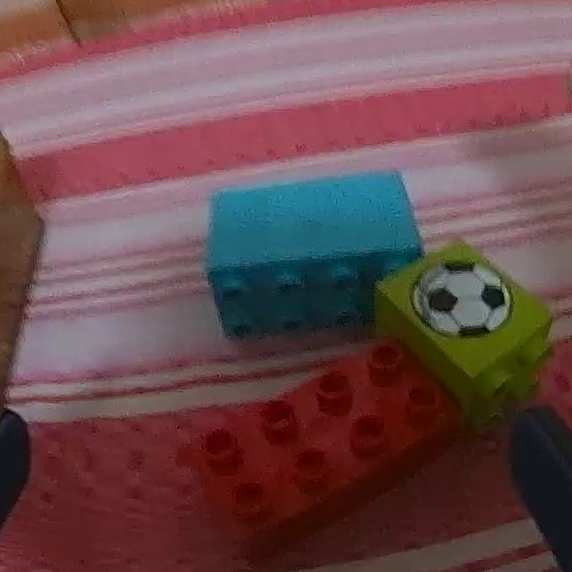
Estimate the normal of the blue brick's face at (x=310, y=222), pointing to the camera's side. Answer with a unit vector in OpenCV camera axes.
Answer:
[-0.11, -0.68, -0.73]
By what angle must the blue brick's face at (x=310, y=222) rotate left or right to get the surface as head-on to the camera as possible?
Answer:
Turn it right by 7°.
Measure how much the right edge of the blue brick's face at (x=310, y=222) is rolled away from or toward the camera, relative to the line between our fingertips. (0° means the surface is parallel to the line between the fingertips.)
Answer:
Toward by 8°.
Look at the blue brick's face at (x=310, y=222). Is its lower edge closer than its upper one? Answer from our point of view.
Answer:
Yes.
